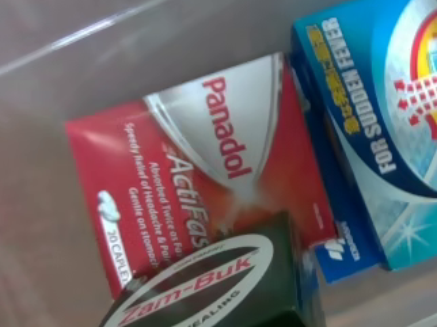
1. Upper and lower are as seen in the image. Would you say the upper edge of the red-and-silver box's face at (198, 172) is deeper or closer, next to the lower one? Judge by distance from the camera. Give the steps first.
Normal (right, down, forward): [-0.19, -0.22, -0.96]
Result: deeper
